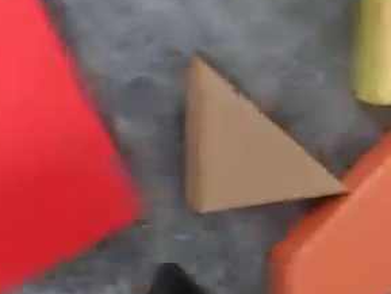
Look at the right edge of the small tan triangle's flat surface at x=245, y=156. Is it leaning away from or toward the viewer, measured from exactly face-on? away
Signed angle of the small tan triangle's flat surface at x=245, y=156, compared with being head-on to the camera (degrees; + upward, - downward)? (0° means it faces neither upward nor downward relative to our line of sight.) -11
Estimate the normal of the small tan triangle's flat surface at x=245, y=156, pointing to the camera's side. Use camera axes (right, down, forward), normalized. [0.32, 0.16, -0.93]
